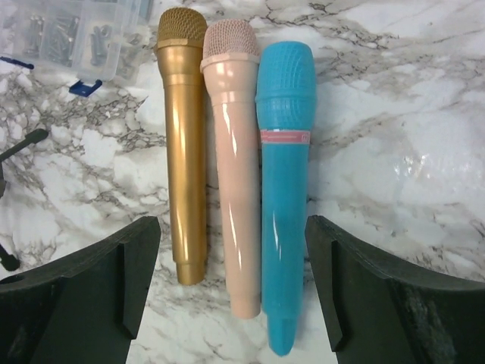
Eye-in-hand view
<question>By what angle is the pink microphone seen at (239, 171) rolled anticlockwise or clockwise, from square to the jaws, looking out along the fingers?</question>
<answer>anticlockwise by 4 degrees</answer>
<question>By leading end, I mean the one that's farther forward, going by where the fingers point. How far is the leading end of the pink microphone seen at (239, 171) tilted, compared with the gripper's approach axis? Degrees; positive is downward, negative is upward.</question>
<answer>-46</answer>
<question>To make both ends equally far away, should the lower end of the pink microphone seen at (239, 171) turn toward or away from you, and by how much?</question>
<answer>turn it toward me by 4 degrees</answer>
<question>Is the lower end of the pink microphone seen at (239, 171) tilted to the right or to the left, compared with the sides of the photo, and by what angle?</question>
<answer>right by 4 degrees</answer>
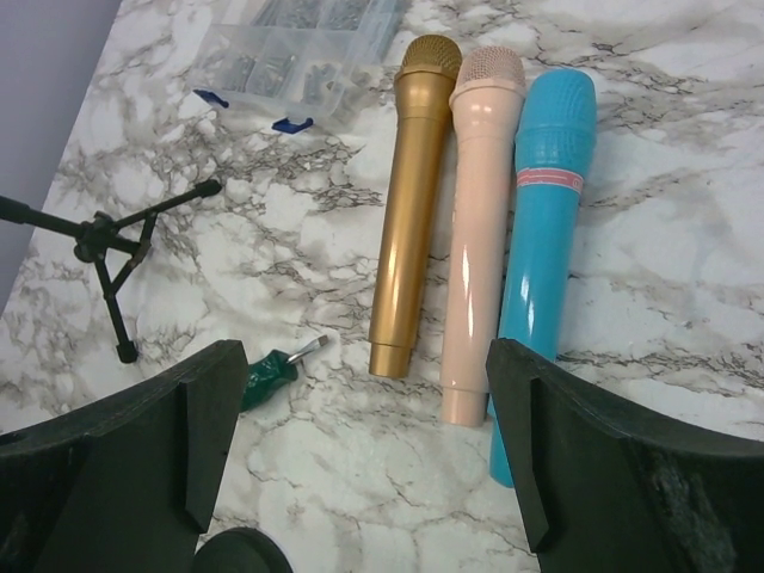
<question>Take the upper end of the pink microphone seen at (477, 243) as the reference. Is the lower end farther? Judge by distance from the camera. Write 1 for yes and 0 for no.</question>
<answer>0</answer>
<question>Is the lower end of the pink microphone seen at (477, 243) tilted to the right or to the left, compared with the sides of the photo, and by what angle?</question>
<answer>left by 5 degrees</answer>
